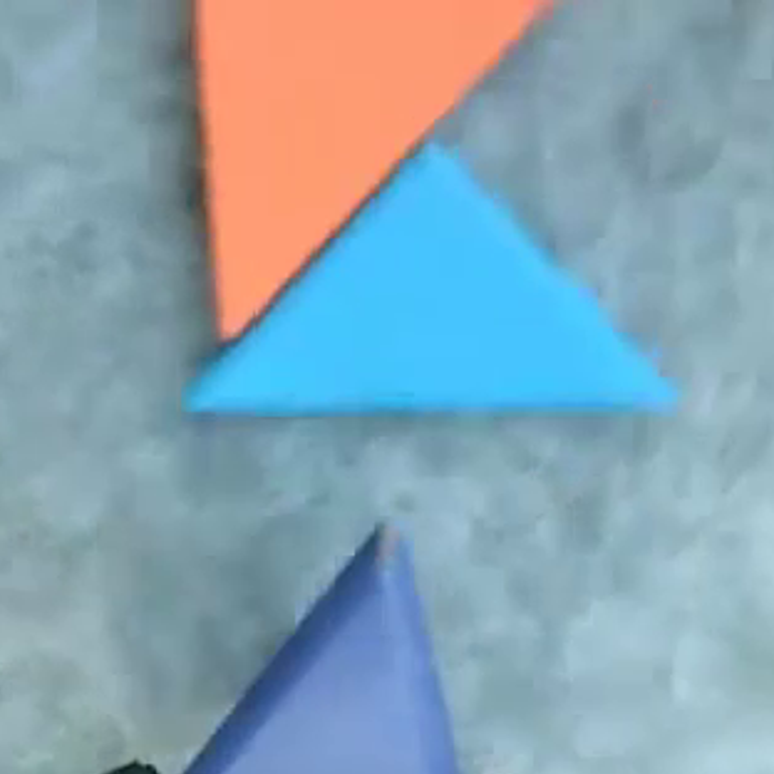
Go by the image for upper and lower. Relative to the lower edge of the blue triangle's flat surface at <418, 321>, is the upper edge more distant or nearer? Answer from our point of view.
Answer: nearer
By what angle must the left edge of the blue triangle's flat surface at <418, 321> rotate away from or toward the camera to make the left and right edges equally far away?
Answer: turn it away from the camera by 4 degrees
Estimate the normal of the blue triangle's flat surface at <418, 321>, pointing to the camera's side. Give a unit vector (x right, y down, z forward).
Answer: x=0.04, y=0.34, z=-0.94
